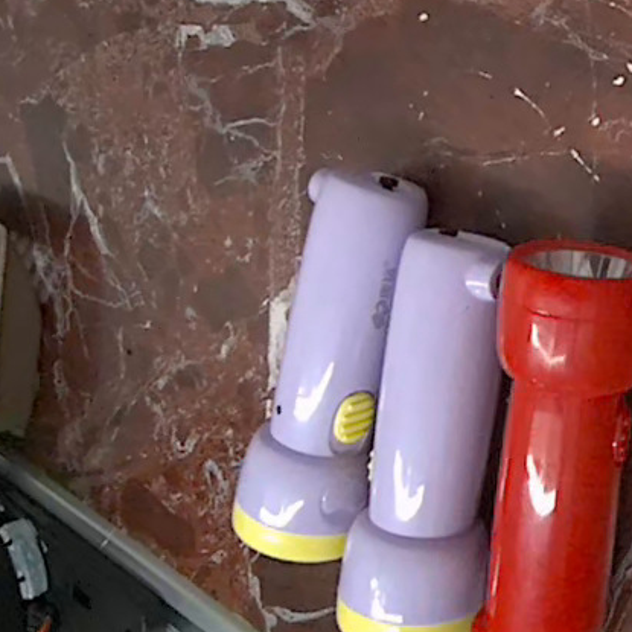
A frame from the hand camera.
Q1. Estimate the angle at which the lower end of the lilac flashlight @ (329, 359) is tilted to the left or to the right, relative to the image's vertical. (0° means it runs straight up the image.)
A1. Left by 11 degrees

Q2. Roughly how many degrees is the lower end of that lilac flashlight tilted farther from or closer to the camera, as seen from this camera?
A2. Farther by 18 degrees

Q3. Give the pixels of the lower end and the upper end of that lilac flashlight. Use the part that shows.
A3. (290, 561) and (365, 170)

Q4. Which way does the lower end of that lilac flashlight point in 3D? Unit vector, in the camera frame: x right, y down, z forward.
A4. x=-0.16, y=0.95, z=0.27

